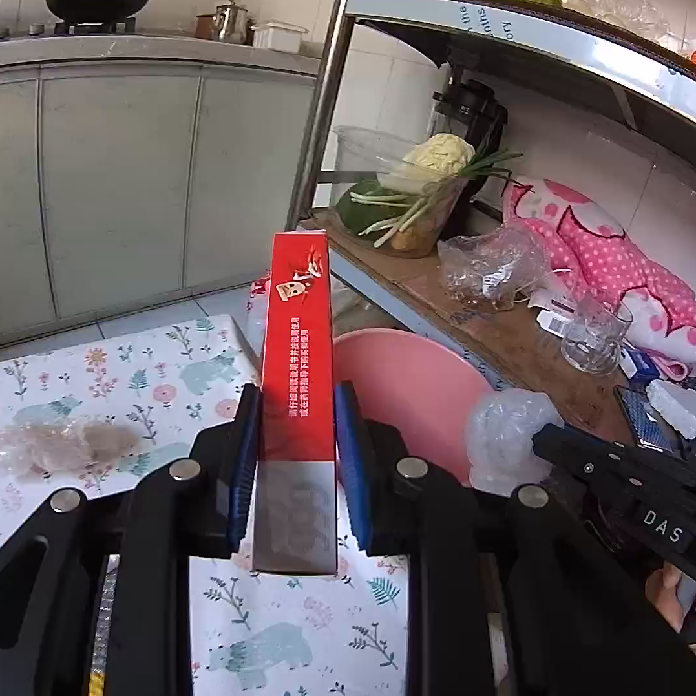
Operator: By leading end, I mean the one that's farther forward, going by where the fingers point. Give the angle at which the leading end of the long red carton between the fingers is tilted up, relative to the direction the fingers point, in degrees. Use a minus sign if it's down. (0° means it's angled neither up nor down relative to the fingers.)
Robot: 33
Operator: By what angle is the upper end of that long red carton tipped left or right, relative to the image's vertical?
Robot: right by 1°
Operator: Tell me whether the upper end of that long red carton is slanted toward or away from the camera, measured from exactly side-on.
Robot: away
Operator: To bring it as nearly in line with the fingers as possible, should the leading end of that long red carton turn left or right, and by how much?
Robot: turn it left by 1°
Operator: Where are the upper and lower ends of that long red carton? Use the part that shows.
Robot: x=299, y=231 and x=294, y=574
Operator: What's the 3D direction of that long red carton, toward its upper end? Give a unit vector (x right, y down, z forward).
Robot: (-0.07, -0.82, 0.56)
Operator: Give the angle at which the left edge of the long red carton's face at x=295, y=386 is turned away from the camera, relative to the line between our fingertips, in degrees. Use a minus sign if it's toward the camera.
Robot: 3
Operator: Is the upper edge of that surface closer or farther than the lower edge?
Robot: farther
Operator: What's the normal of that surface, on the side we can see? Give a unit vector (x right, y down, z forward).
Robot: (0.05, -0.57, -0.82)
